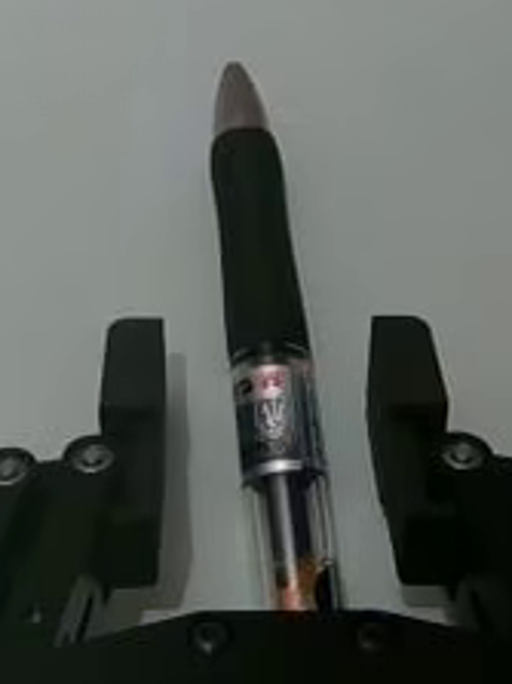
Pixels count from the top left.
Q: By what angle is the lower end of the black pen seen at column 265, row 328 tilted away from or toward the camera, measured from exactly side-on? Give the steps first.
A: Ends: lower column 300, row 612; upper column 232, row 65
Axis, upper to lower (right, down, forward): (0.10, 0.89, -0.44)
Result: 28 deg toward the camera
